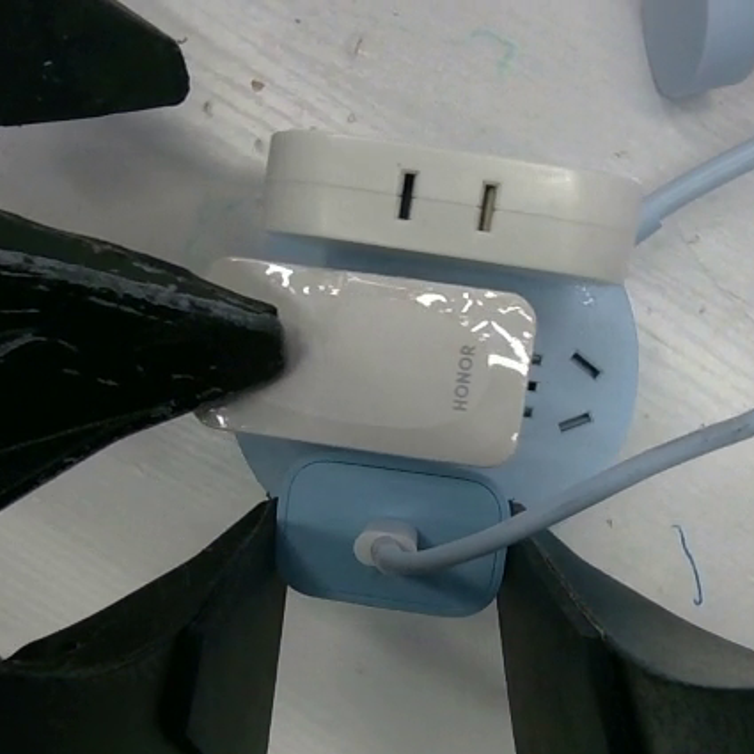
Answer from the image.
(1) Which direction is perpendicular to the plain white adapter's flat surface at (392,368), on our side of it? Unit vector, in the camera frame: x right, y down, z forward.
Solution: (-0.09, 0.01, -1.00)
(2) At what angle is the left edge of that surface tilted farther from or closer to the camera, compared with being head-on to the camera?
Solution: Farther from the camera by 4°.
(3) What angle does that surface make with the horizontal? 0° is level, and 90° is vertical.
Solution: 1°.
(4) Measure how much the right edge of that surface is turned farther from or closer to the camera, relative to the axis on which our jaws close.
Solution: Closer to the camera by 3°.
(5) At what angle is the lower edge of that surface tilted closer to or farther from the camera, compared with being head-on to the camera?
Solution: 0°.
